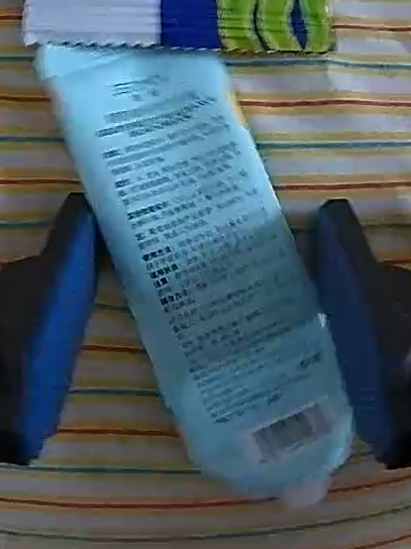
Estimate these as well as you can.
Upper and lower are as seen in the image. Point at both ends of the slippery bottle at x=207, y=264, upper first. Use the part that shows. x=113, y=19 and x=308, y=503
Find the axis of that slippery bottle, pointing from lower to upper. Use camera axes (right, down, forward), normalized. x=-0.37, y=-0.93, z=-0.02
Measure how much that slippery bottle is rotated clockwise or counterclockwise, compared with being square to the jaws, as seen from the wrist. counterclockwise by 26°
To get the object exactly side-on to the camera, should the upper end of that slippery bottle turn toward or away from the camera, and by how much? turn it away from the camera by 1°
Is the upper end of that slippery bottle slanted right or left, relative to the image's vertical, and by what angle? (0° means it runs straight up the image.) left by 22°
